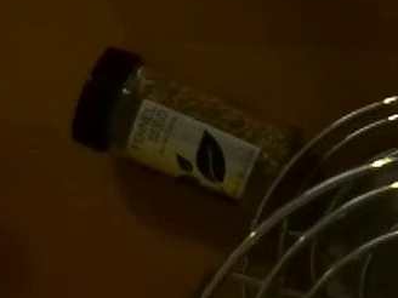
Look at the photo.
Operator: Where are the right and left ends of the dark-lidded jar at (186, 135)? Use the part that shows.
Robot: (284, 178) and (83, 89)
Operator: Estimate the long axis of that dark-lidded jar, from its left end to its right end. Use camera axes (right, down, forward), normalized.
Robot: (0.91, 0.40, -0.10)
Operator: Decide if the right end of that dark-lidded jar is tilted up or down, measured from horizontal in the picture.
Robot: down
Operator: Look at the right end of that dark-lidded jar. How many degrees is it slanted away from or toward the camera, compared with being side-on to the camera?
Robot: toward by 7 deg
